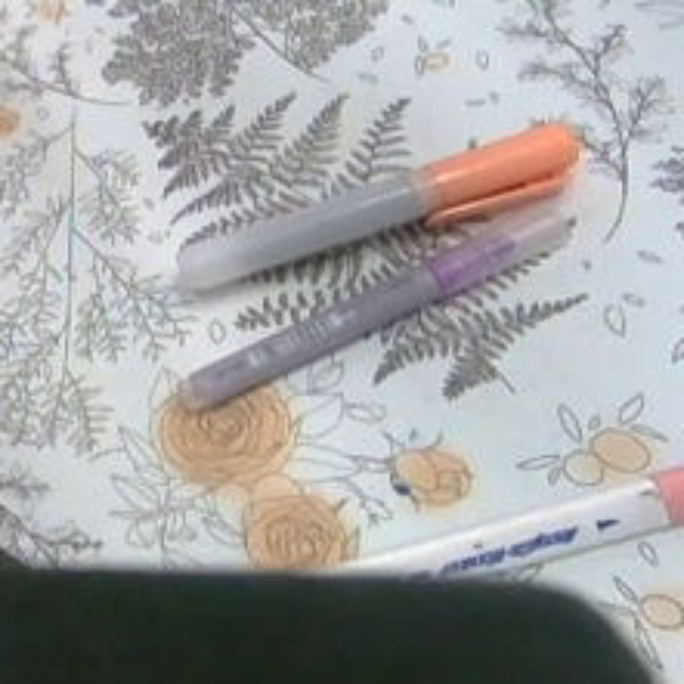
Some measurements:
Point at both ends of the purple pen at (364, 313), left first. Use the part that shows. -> (183, 401) and (566, 215)
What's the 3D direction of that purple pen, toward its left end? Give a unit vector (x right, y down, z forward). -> (-0.86, 0.47, -0.20)
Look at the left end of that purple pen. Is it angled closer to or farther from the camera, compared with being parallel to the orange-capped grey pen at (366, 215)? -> closer to the camera
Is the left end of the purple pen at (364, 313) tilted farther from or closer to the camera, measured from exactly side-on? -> closer to the camera
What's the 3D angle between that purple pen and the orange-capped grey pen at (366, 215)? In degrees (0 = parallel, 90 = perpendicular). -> 14°
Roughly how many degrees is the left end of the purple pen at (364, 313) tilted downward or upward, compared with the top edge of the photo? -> 26° downward
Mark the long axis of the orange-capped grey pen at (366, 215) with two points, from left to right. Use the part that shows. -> (177, 273) and (581, 149)
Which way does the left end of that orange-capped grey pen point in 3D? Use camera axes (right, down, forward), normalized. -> (-0.95, 0.31, -0.06)
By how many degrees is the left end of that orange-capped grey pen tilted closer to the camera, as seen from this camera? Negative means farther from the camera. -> 6
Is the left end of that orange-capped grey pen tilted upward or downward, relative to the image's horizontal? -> downward
